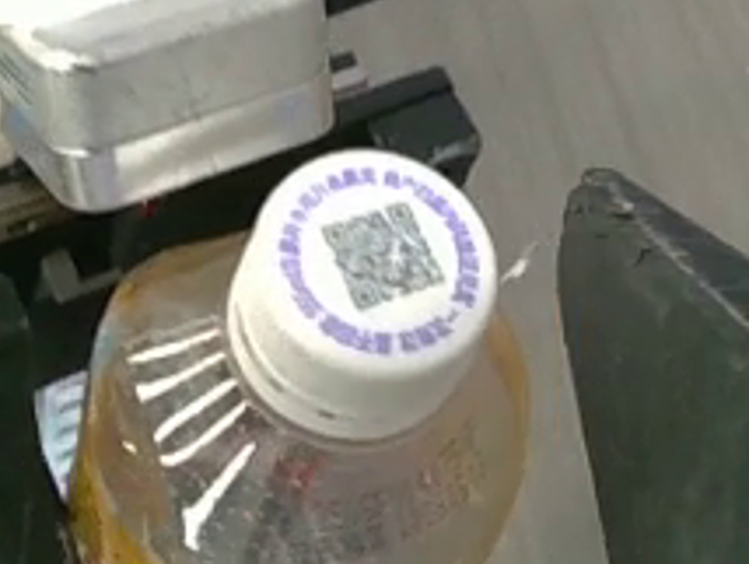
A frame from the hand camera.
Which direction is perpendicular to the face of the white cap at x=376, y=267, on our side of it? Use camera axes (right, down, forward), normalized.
(0.10, -0.41, -0.91)
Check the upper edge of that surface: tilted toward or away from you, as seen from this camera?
away
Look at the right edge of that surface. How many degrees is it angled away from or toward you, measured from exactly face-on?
7° away
